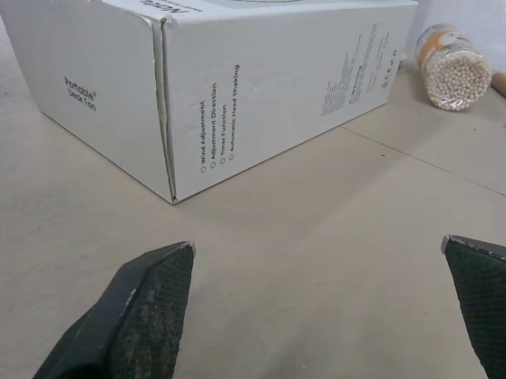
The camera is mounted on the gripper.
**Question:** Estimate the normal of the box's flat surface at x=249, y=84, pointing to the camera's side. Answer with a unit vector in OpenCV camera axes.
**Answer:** [0.72, 0.44, -0.53]

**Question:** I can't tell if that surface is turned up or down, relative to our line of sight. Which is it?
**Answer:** Down

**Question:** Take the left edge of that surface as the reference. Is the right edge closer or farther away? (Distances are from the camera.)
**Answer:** Farther away

